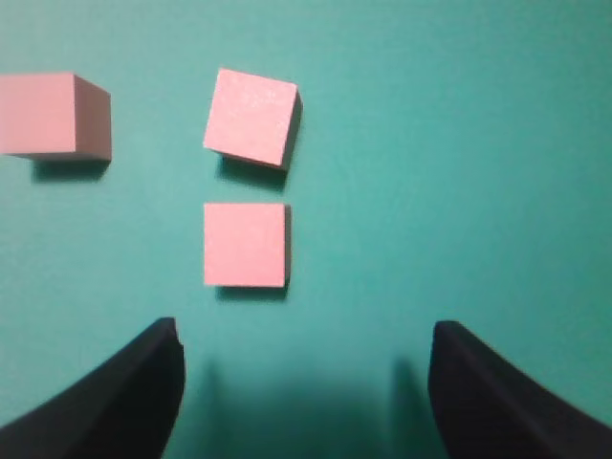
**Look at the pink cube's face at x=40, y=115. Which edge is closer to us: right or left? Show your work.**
Normal (right, down, forward): [-0.08, 0.06, -0.99]
Result: the right edge

